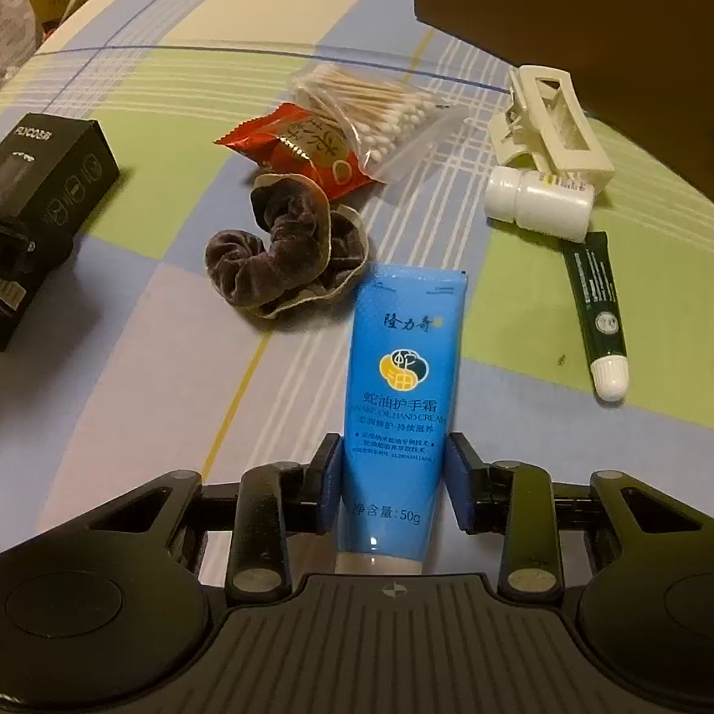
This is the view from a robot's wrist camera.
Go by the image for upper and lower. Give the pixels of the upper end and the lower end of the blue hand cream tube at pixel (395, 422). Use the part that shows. (416, 265) and (374, 578)
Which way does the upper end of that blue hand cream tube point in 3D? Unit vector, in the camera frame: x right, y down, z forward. (0.16, -0.94, 0.31)
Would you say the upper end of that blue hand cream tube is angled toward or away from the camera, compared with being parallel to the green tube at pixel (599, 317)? Toward the camera
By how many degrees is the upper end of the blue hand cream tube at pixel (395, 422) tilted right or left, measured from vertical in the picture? 8° right
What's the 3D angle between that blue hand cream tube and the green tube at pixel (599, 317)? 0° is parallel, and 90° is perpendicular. 9°
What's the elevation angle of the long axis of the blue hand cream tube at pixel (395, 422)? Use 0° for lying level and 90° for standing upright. 1°
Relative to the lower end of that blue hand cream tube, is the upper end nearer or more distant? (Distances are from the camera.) More distant
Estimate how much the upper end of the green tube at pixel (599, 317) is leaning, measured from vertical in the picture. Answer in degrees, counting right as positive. -11
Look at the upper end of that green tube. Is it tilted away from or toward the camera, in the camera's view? Away from the camera
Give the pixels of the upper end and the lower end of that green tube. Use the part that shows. (581, 234) and (613, 402)
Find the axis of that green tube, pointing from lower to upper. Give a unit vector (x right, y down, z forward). (0.09, -0.89, 0.44)
